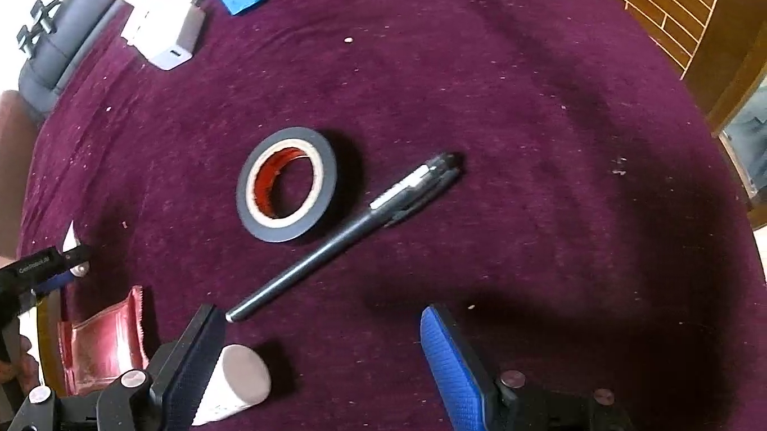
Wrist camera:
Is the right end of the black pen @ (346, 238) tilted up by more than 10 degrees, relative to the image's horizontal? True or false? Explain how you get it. Ends: right (463, 154); left (226, 320)
Result: true
